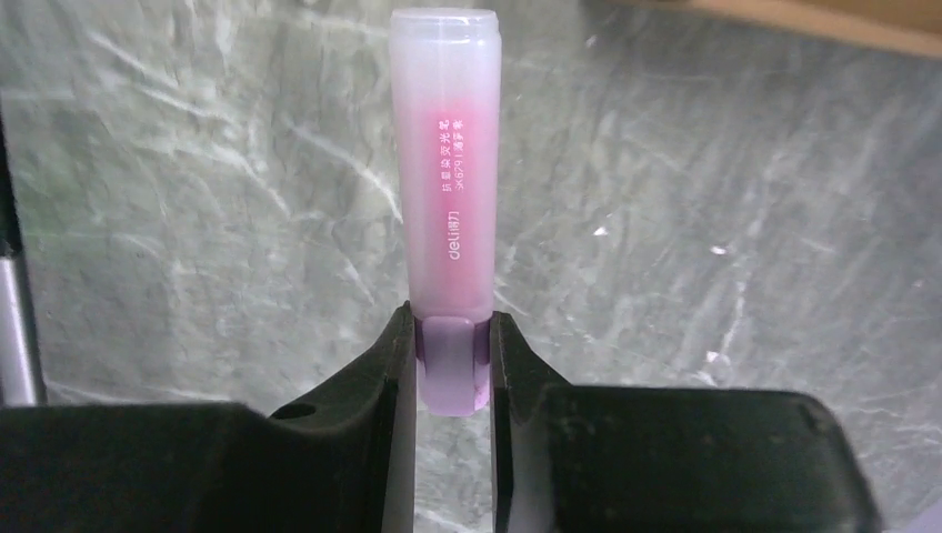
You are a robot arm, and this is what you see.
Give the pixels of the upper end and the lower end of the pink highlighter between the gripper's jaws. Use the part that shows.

440,8 and 457,416

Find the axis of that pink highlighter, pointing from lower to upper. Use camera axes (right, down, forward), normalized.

(-0.01, -0.85, -0.53)

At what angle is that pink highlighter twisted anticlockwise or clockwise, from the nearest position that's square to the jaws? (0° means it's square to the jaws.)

0 degrees

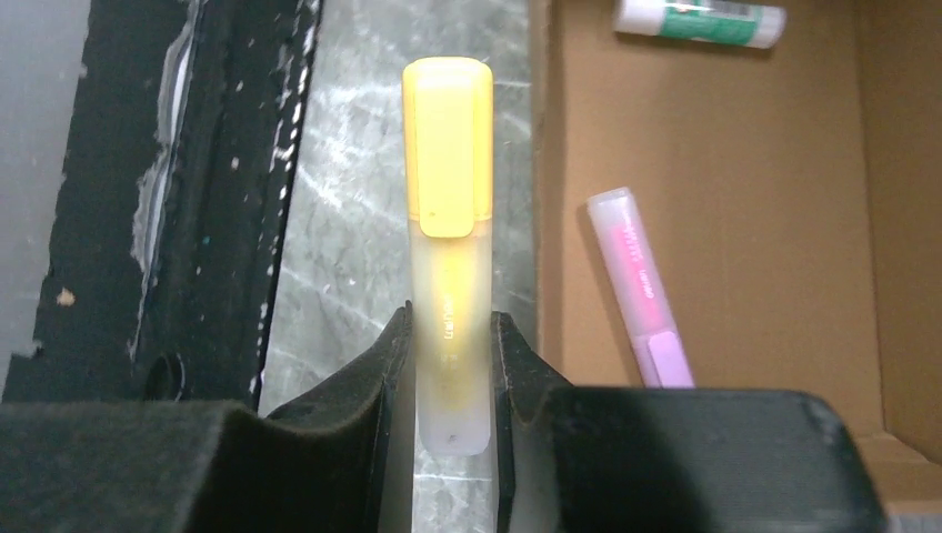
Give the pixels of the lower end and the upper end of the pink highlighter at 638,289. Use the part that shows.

670,391 and 607,192

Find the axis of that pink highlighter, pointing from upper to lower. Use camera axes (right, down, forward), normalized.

(0.27, 0.96, -0.09)

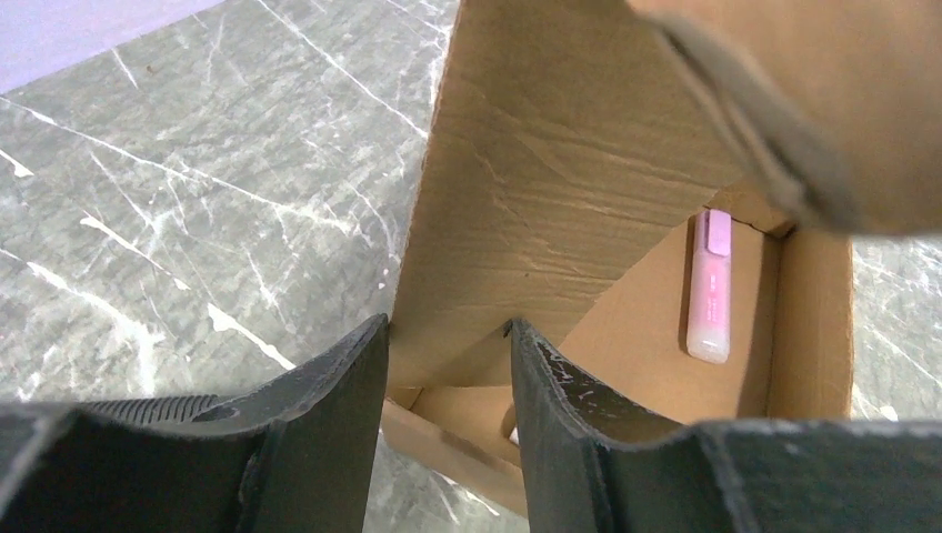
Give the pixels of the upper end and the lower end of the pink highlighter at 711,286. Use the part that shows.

715,210 and 706,362

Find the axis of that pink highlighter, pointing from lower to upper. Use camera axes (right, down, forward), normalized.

(0.31, -0.78, 0.54)

